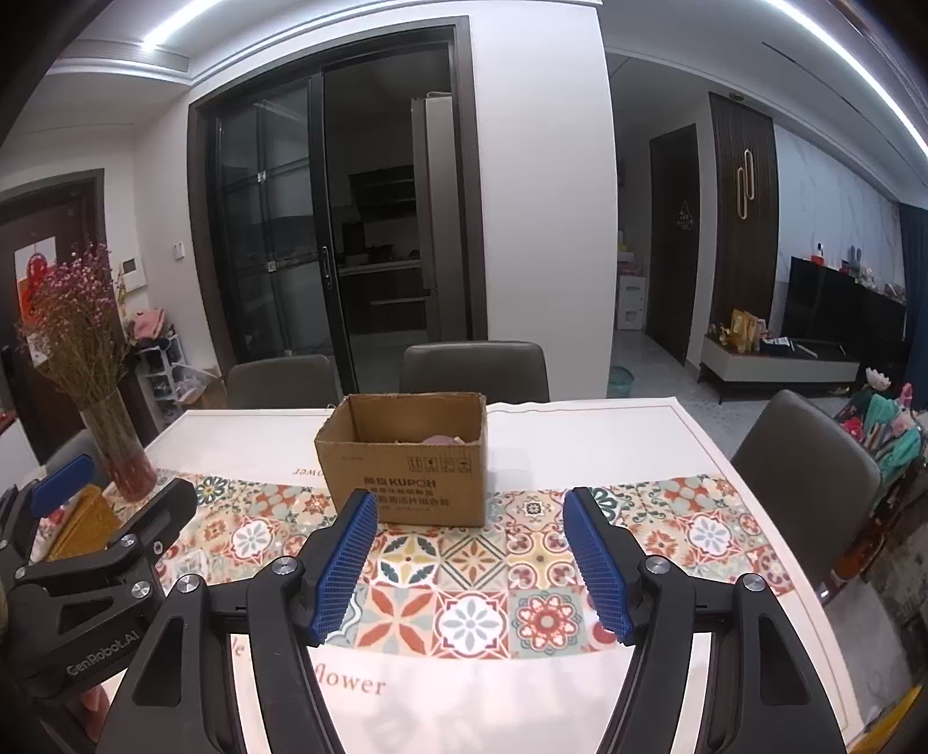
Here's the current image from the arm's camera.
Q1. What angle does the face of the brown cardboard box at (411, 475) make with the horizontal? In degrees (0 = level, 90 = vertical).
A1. 89°

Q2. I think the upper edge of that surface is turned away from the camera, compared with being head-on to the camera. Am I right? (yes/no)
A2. No

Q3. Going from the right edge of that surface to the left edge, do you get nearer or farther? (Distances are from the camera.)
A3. Farther

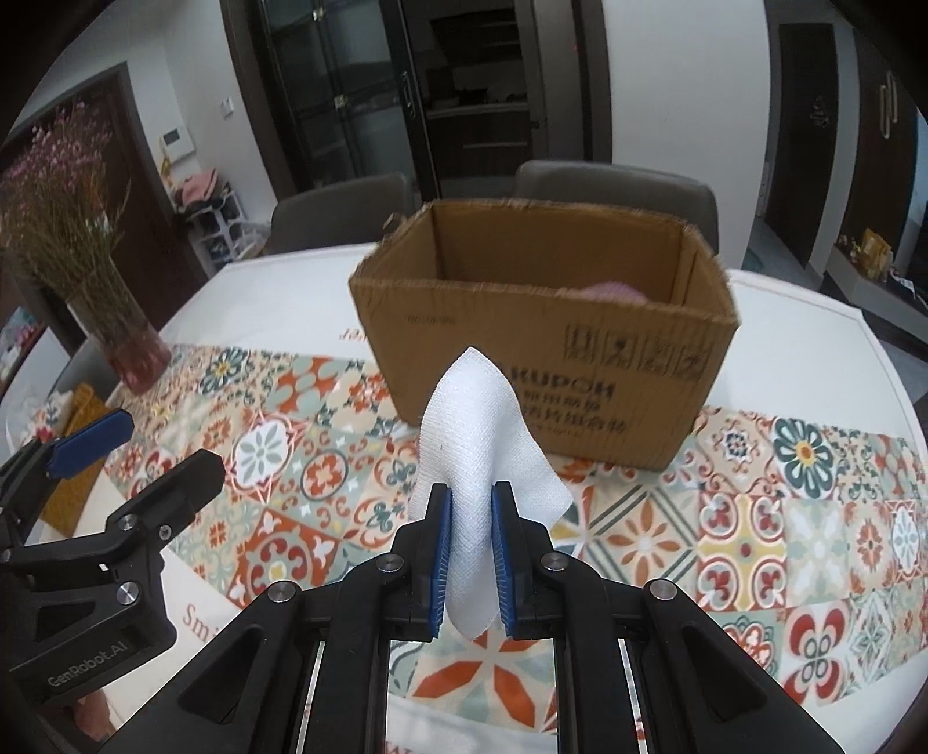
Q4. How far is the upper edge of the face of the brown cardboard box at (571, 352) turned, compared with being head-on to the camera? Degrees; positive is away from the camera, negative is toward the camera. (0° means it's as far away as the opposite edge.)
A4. -42

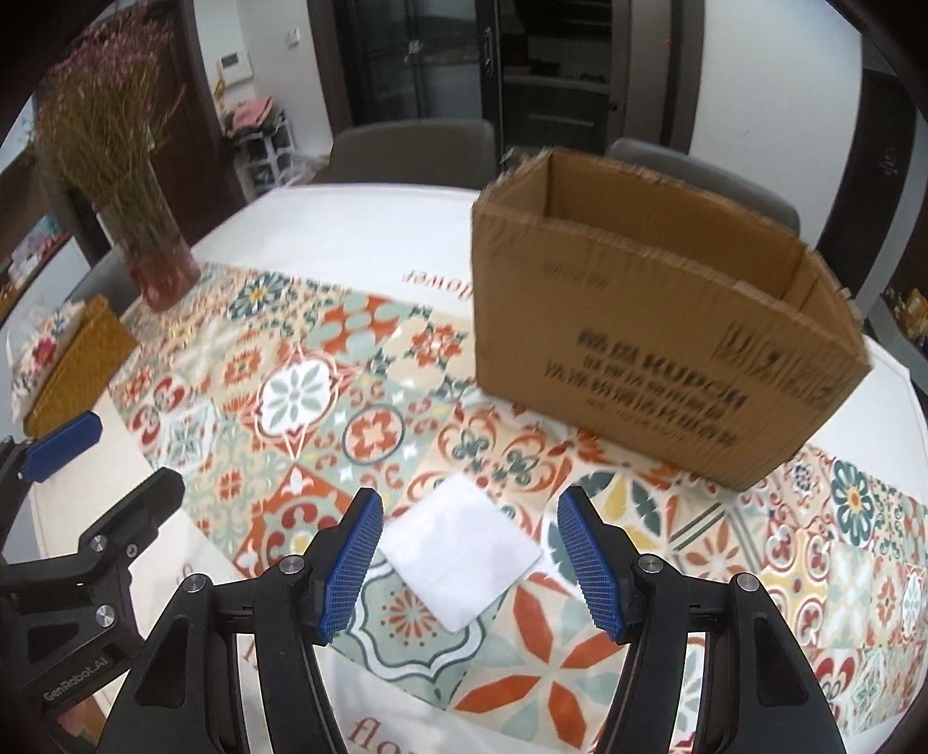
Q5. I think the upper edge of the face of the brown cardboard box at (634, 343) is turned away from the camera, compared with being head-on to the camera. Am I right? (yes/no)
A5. No

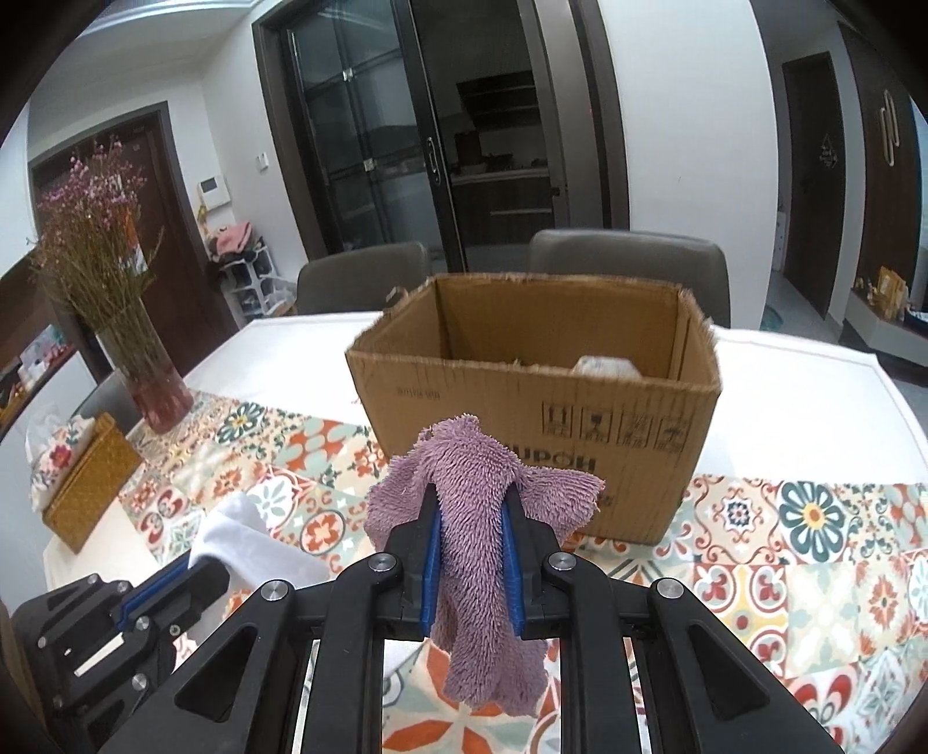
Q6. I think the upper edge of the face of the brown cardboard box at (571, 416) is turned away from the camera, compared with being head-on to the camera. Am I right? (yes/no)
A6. No

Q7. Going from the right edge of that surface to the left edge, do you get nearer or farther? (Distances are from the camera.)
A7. Farther

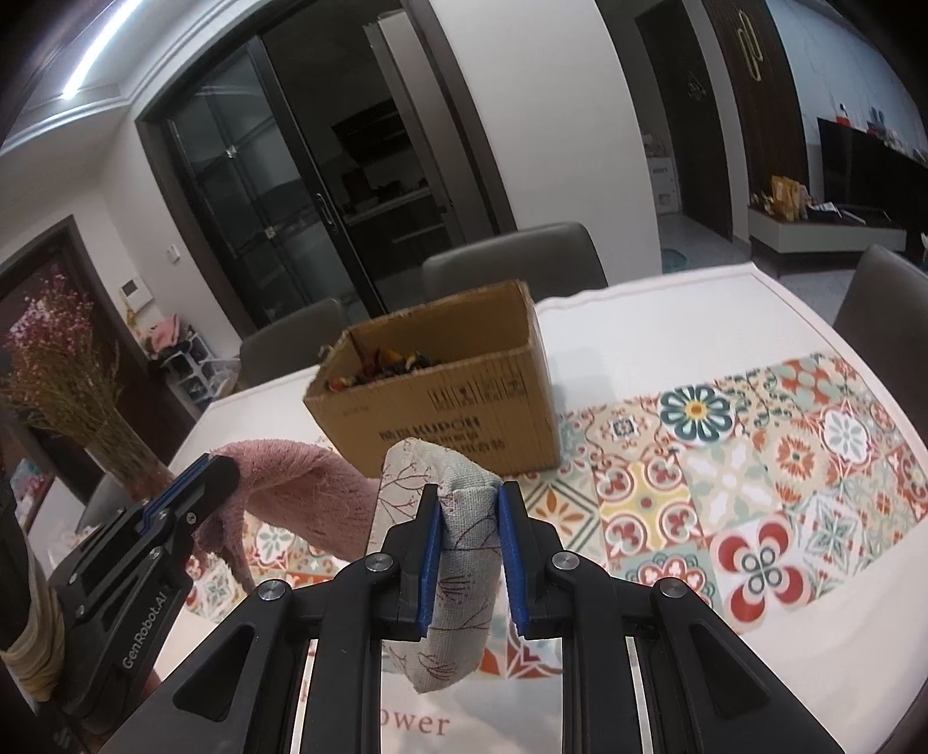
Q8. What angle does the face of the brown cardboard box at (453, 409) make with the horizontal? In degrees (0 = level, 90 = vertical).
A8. 90°

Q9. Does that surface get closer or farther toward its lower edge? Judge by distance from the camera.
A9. Farther

